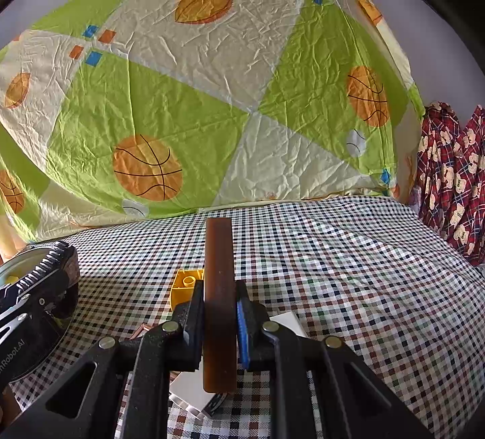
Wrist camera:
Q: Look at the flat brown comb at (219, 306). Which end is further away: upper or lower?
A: Upper.
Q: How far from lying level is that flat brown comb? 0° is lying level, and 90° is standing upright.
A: 34°.
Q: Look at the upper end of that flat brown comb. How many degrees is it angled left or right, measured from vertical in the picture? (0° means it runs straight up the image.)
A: 1° left.
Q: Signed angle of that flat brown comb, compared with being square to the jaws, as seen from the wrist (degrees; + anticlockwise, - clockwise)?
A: 1
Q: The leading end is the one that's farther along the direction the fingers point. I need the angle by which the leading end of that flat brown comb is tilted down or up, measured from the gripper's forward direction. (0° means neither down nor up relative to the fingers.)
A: 46° up.
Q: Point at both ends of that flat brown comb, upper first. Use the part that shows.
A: (217, 218) and (220, 393)
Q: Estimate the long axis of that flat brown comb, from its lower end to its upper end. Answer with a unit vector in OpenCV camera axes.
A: [-0.08, -0.84, 0.53]
